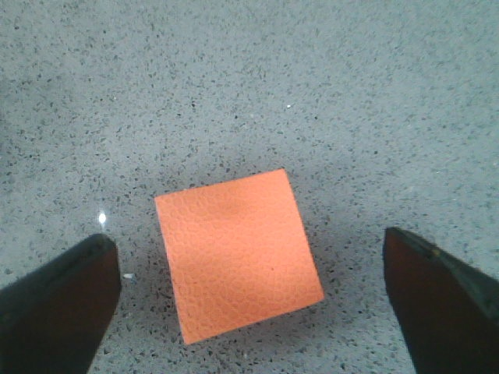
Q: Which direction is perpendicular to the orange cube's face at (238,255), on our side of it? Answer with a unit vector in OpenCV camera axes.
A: [0.14, -0.34, -0.93]
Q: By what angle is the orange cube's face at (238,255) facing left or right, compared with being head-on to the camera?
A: 7 degrees right.
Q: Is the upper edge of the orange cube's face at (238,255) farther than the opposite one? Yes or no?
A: Yes.
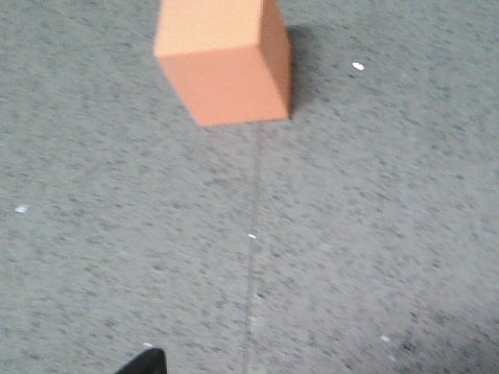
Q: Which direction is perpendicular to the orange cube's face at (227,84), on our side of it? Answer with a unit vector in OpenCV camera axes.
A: [-0.06, 0.85, -0.52]
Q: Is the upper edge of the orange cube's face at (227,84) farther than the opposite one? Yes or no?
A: No.
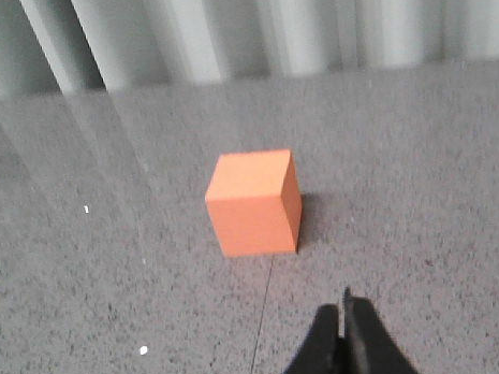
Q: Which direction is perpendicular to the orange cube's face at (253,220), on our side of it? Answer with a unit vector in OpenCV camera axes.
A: [-0.13, 0.61, -0.78]
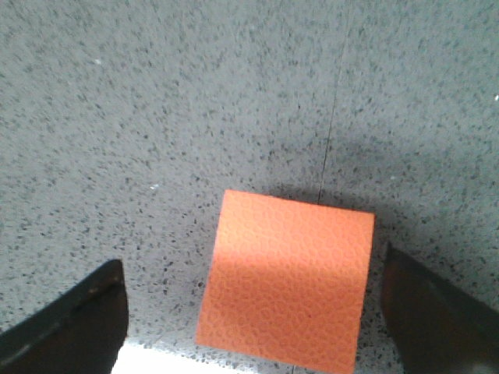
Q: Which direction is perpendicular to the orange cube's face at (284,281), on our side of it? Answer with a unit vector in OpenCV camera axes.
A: [-0.08, -0.27, -0.96]
